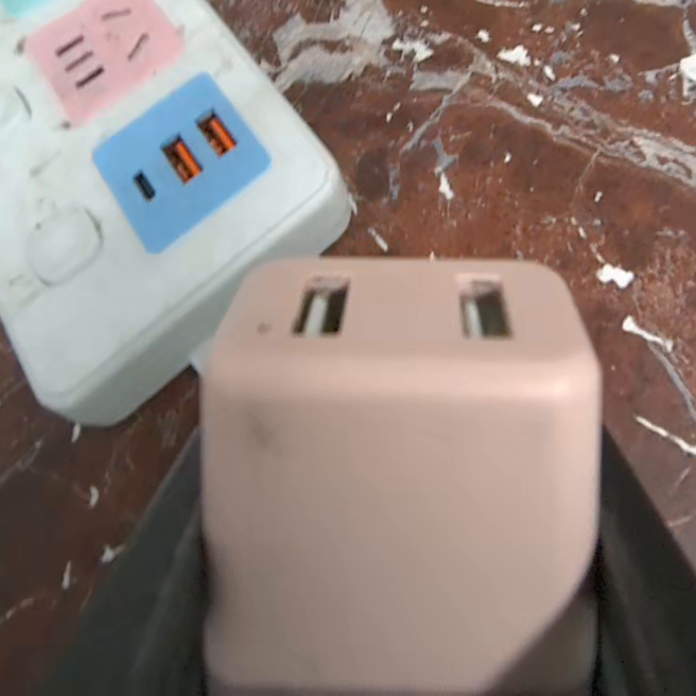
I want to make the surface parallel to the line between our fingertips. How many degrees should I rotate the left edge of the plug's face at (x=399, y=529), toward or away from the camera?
turn it toward the camera by 2 deg
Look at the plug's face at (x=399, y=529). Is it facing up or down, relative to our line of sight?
down
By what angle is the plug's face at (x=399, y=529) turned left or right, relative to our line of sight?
left by 3 deg
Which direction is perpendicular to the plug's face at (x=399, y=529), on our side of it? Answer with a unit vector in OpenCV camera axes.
x=-0.10, y=0.42, z=-0.90
